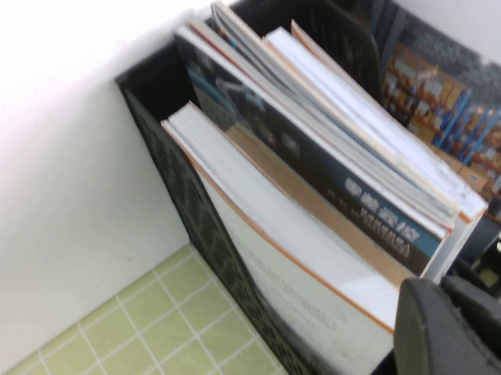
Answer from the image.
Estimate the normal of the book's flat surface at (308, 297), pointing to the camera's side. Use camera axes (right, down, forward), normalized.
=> [-0.68, 0.67, -0.31]
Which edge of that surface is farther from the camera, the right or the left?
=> the left edge
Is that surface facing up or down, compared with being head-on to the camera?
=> down
